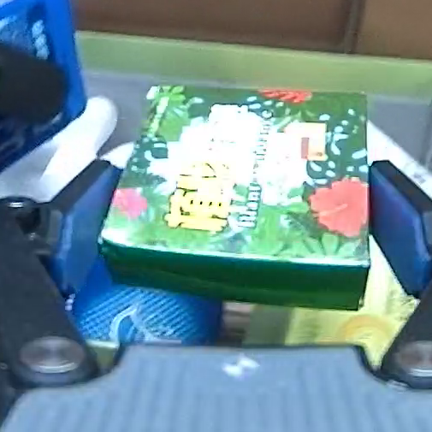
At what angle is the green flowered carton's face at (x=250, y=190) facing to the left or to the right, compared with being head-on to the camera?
Left by 3 degrees.
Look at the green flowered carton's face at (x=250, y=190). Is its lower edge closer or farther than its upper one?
Closer.
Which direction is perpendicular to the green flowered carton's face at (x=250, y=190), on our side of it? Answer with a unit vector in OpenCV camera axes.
[-0.07, -0.60, -0.80]
